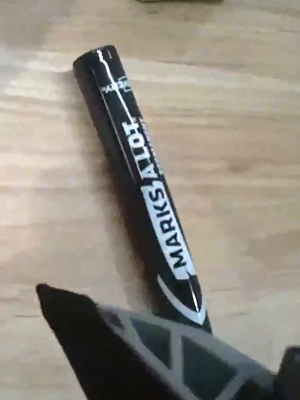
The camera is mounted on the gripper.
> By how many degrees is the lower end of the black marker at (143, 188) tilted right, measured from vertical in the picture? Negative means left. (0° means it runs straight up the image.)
21
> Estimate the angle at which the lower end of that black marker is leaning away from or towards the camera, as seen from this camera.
0 deg
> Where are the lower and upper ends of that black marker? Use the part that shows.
(194, 335) and (88, 52)
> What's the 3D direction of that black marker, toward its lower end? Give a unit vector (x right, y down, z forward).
(0.33, 0.94, 0.03)
